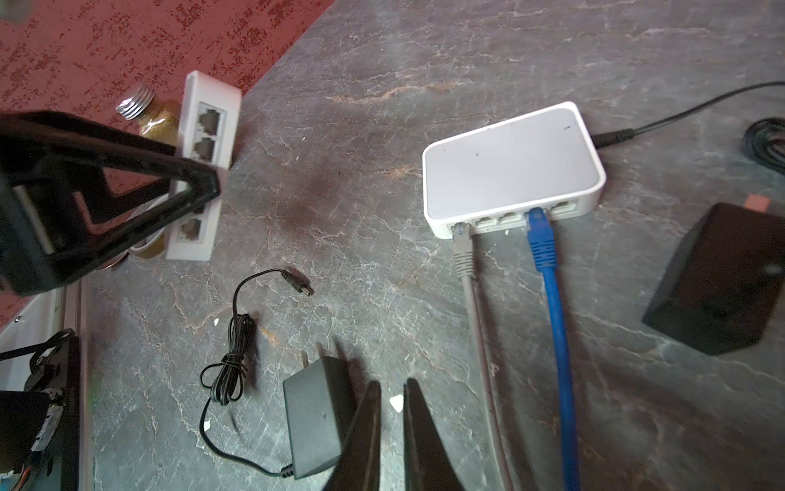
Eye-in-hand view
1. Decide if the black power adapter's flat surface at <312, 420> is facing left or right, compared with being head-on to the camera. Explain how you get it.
Normal (right, down, forward): (-0.38, -0.43, -0.82)
Result: Left
